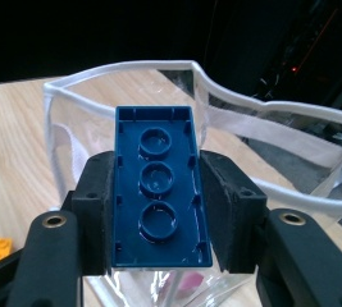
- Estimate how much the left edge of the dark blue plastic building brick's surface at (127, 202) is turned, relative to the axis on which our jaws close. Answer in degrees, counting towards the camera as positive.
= 1
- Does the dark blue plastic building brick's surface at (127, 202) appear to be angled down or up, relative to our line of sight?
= Up.
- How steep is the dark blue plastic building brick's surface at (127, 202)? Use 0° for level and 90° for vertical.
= 20°.
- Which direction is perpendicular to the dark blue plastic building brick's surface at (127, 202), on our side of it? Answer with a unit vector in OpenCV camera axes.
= x=0.14, y=-0.48, z=-0.87
